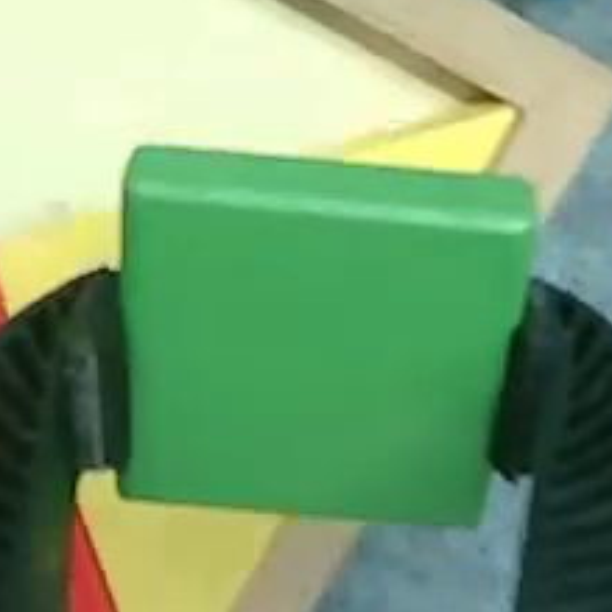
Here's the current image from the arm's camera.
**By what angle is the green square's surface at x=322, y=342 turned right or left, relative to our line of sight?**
Left by 2 deg

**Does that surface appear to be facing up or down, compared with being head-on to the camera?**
Down

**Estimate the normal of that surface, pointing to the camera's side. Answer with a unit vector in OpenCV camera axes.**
[-0.04, 0.52, -0.85]

